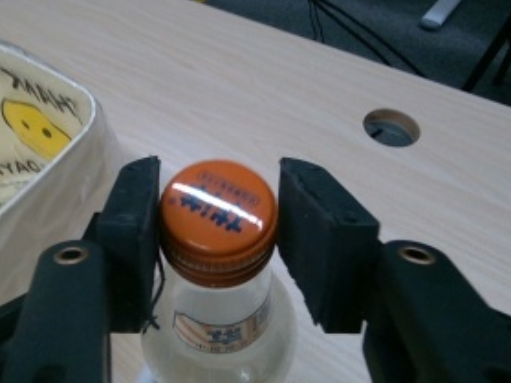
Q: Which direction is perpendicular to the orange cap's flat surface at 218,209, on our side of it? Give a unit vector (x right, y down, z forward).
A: (0.11, -0.60, -0.79)
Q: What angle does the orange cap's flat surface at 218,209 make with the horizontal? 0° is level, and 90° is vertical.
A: 4 degrees.
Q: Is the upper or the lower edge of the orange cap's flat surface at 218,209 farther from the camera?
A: Upper.
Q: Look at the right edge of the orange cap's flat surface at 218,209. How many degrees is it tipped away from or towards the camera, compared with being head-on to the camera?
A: 3 degrees away.
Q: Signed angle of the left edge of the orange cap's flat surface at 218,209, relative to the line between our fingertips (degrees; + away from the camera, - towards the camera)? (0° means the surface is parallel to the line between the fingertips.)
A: 2
